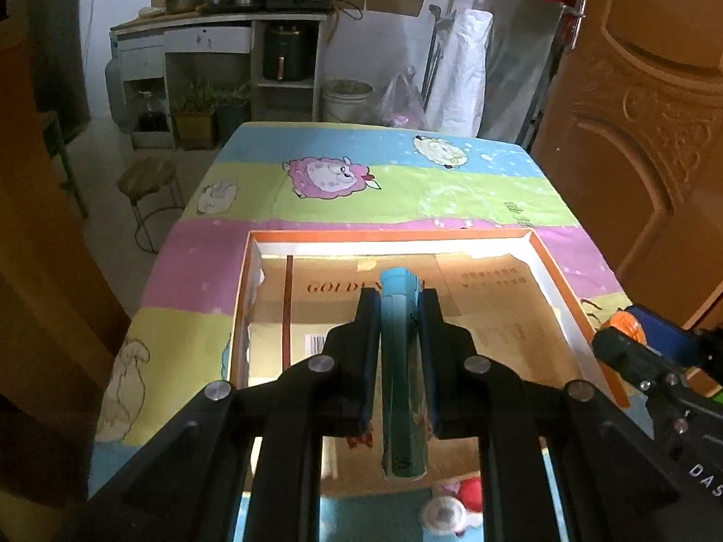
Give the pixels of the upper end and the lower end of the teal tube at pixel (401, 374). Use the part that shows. (399, 267) and (404, 479)
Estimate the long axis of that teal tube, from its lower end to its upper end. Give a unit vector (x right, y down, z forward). x=0.04, y=-0.91, z=0.41
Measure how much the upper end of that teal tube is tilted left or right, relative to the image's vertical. 1 deg left.
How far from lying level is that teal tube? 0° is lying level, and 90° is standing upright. 18 deg.
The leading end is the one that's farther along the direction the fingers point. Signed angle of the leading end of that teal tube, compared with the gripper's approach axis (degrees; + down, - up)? -40
